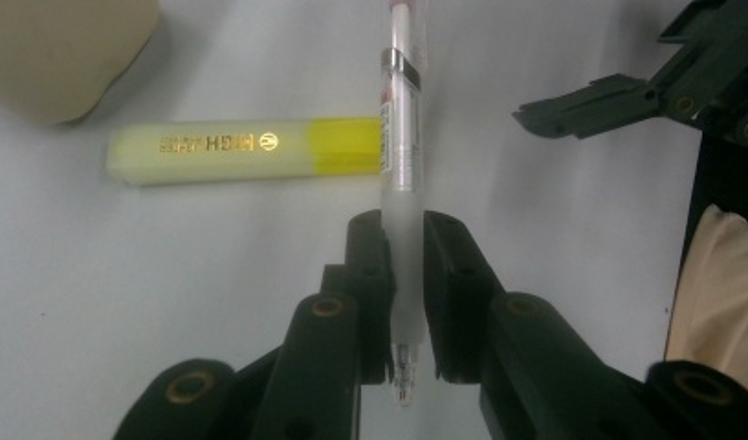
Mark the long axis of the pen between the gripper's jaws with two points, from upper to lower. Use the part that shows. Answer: (395, 0) and (410, 406)
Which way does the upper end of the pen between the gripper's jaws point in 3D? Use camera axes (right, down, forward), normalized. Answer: x=-0.03, y=-1.00, z=0.01
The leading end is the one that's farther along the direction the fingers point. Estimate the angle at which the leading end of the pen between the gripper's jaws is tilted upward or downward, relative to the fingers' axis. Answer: upward by 72°
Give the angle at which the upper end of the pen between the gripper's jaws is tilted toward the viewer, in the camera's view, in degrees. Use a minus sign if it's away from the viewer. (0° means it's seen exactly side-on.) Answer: -3
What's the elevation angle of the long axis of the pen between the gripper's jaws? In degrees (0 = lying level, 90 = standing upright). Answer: 14°
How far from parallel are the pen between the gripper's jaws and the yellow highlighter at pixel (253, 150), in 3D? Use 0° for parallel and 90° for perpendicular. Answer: 90°
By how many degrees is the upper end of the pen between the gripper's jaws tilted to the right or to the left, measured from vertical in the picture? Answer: to the left by 2°
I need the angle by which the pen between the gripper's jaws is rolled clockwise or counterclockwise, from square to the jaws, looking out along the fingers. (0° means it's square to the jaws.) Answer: counterclockwise by 2°
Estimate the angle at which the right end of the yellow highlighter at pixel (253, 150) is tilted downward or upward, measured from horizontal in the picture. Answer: upward by 1°
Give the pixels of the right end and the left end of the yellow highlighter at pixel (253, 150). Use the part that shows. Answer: (379, 148) and (105, 153)
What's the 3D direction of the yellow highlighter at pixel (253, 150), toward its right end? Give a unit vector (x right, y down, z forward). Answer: x=0.99, y=-0.04, z=0.14
